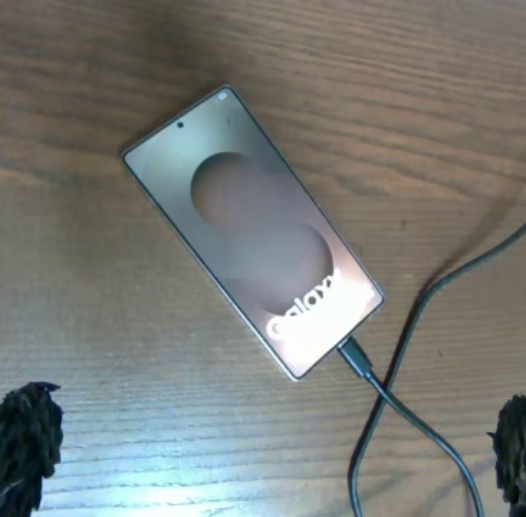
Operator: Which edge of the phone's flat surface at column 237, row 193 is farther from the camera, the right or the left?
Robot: The right edge
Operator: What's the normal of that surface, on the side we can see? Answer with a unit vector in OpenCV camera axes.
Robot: [0.30, 0.01, -0.95]
